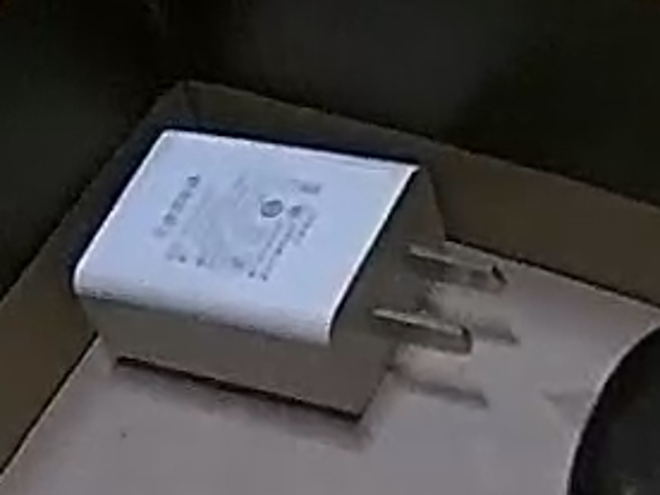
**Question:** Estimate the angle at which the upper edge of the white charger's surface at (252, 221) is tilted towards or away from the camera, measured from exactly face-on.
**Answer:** 41 deg away

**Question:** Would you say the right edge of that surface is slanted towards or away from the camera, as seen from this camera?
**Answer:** Towards

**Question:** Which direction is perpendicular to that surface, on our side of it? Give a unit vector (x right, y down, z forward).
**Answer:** [-0.27, -0.62, -0.74]

